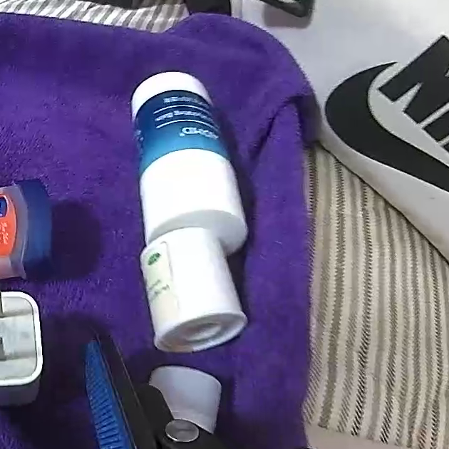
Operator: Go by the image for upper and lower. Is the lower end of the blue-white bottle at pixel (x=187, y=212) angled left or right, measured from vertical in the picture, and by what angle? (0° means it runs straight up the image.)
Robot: 4 degrees right
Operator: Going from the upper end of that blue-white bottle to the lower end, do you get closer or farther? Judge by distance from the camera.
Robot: closer
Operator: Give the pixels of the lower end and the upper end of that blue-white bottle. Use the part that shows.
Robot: (x=190, y=354) and (x=172, y=71)
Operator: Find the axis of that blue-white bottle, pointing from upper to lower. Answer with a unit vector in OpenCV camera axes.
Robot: x=0.09, y=0.87, z=-0.48
